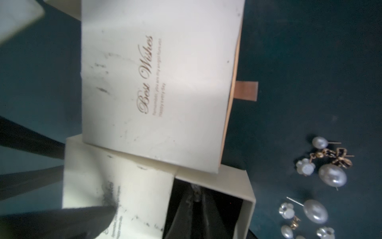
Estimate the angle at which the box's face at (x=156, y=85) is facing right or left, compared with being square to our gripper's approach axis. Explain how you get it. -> Normal (right, down, forward): [-0.17, 0.13, -0.98]
Fingers: [0.01, -0.45, 0.89]
Result: 10 degrees left
